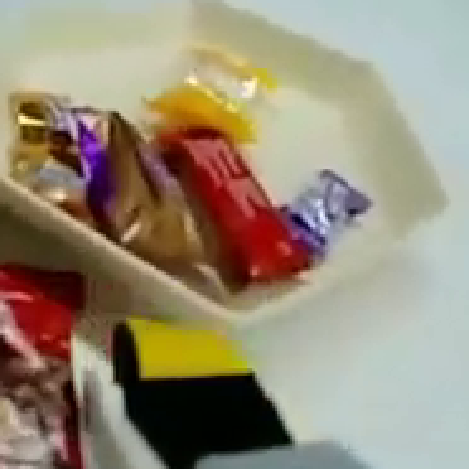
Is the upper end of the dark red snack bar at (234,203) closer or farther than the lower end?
farther
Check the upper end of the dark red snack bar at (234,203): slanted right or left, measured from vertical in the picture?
left
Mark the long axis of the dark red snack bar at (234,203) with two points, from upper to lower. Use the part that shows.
(180,123) and (285,285)
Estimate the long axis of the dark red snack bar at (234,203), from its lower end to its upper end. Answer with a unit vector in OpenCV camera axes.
[-0.46, -0.72, 0.51]
